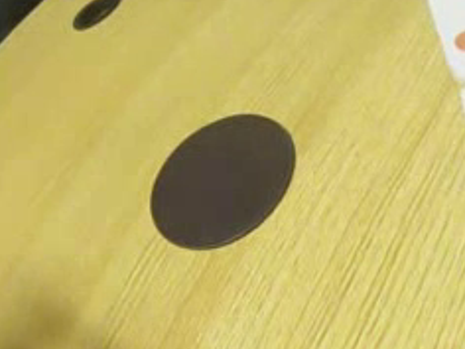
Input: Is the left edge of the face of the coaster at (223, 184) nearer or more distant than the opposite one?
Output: More distant
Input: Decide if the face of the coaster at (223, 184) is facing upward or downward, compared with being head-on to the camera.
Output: Upward
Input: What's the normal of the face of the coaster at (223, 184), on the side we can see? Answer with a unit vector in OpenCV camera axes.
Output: [-0.48, -0.58, -0.66]
